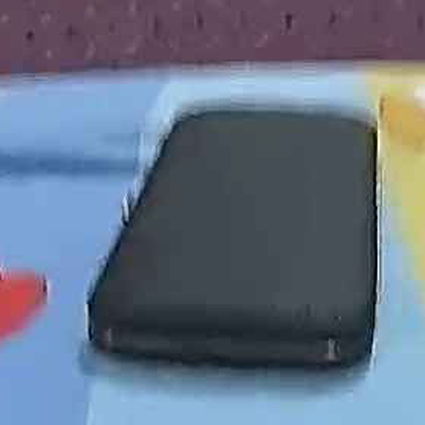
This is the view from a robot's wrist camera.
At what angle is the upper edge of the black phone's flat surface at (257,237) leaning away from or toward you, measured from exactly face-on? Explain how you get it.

Normal (right, down, forward): x=-0.01, y=-0.88, z=-0.48
Result: away by 60°

